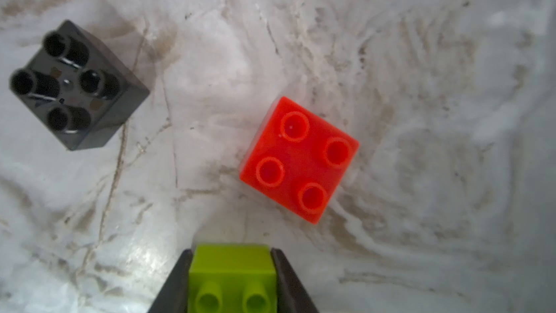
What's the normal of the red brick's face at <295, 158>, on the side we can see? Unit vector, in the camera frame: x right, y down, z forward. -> (0.14, 0.11, -0.98)
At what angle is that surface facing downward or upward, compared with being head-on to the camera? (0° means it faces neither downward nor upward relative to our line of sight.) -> 7 deg down
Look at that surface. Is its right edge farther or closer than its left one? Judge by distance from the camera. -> farther
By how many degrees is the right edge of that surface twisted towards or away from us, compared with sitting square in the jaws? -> 3 deg towards
